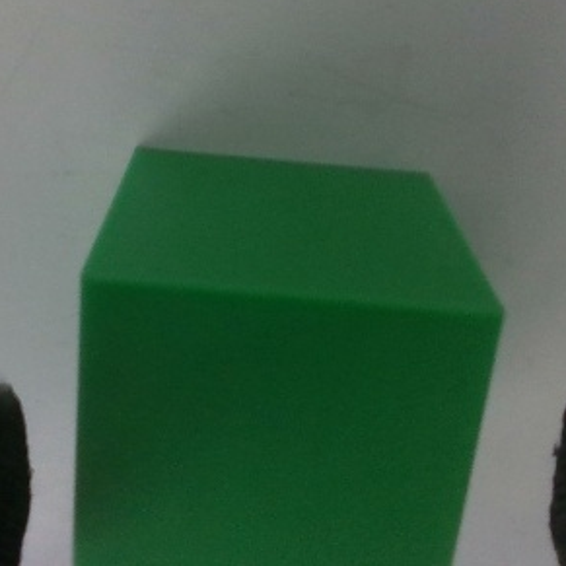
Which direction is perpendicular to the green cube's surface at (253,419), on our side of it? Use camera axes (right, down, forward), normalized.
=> [0.05, 0.42, -0.91]
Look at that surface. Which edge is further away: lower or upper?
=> Lower.
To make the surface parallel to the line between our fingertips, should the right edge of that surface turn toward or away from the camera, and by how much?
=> Turn it toward the camera by 1 degree.
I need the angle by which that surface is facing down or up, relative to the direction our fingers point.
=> 0 degrees.
